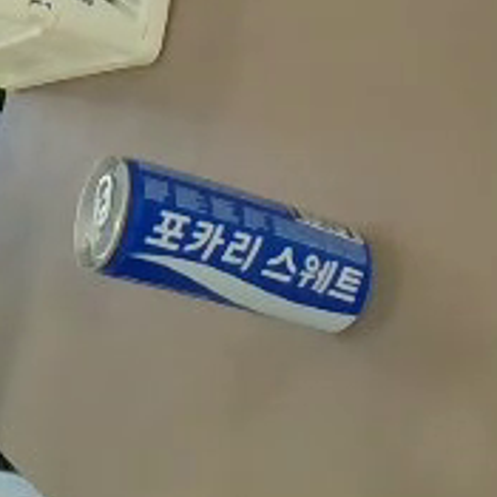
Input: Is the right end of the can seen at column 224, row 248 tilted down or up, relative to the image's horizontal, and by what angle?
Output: down by 17 deg
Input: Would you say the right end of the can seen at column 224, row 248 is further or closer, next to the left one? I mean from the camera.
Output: further
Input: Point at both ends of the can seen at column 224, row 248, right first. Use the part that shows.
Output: column 369, row 294 and column 78, row 206
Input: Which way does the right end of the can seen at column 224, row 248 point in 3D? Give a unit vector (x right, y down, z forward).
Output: (0.85, 0.25, 0.46)
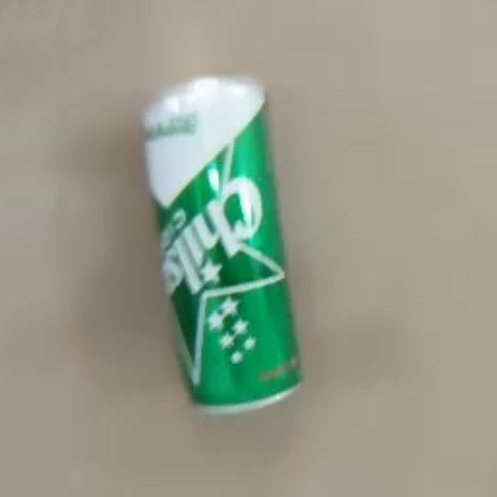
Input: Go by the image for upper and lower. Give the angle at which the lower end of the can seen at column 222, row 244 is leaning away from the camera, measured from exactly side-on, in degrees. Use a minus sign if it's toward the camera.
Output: 6
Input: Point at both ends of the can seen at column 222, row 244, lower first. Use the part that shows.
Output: column 246, row 409 and column 207, row 77
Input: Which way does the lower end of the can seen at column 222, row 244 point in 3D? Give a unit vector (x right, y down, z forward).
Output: (0.13, 0.99, 0.11)
